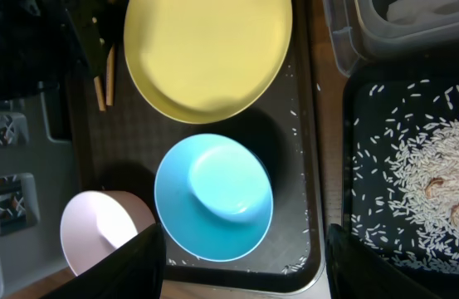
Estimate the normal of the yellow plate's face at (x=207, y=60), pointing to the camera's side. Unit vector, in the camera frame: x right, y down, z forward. x=-0.39, y=0.10, z=-0.92
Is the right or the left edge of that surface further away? left
